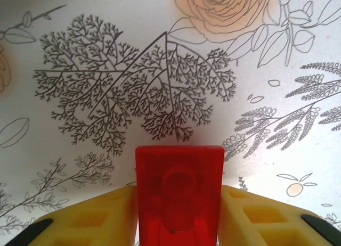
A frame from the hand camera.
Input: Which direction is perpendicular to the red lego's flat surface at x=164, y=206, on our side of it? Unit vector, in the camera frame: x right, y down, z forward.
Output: x=-0.02, y=0.24, z=-0.97
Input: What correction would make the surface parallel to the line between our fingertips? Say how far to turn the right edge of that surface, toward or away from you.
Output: 0°
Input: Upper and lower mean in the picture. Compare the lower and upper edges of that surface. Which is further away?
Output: lower
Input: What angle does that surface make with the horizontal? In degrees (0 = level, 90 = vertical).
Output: 4°
